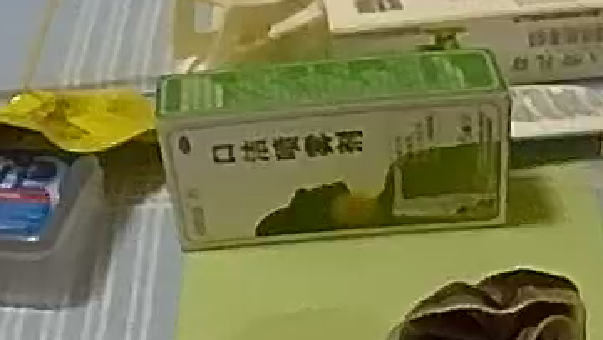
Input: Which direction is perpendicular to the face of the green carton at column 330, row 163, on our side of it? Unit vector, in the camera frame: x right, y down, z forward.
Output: [0.05, 0.58, -0.81]
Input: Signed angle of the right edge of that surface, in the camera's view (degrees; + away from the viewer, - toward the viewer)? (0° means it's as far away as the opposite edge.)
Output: 5
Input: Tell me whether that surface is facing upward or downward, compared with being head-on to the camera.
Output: Downward
